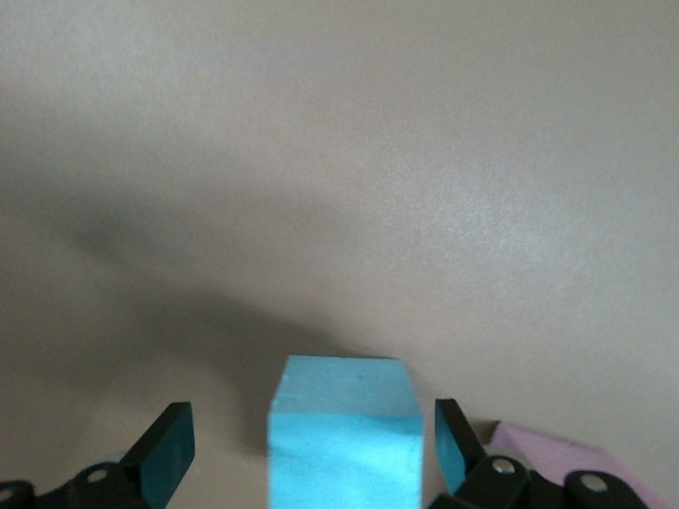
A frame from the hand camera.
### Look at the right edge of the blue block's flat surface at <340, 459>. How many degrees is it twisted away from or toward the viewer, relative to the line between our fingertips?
0°

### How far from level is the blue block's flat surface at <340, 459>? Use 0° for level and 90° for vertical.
1°

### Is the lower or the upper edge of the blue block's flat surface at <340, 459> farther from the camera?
lower

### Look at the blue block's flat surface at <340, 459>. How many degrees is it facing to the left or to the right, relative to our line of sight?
0°

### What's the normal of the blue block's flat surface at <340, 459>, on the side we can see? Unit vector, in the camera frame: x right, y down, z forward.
x=0.00, y=0.10, z=-0.99

